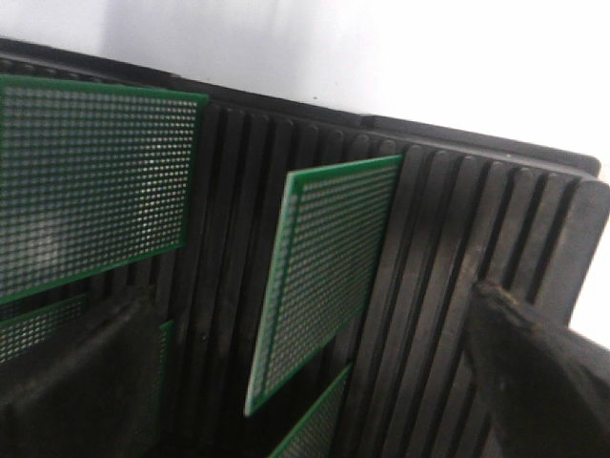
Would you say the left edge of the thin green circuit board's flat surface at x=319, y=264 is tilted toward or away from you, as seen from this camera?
toward

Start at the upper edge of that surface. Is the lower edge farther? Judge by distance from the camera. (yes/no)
yes

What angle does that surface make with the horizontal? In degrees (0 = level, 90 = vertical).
71 degrees

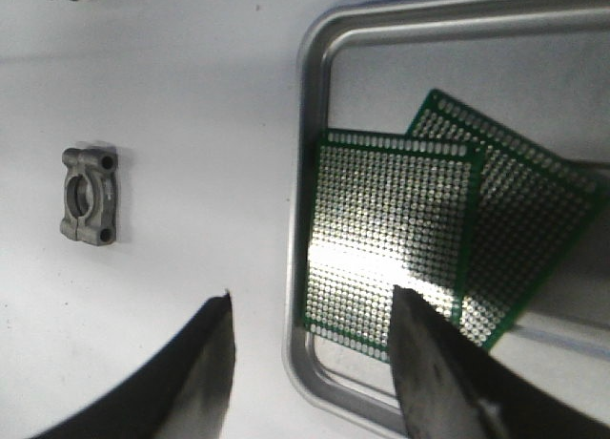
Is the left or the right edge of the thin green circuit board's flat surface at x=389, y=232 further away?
the left edge

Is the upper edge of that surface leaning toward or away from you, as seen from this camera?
toward

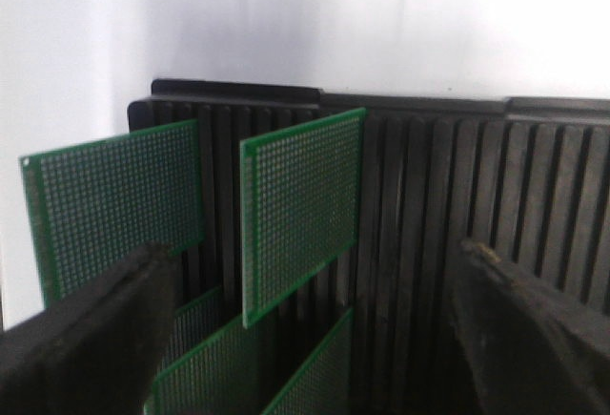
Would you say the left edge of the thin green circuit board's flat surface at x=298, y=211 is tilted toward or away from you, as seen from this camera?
toward

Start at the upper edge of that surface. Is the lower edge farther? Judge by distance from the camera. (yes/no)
yes

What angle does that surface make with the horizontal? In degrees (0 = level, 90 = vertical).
71 degrees

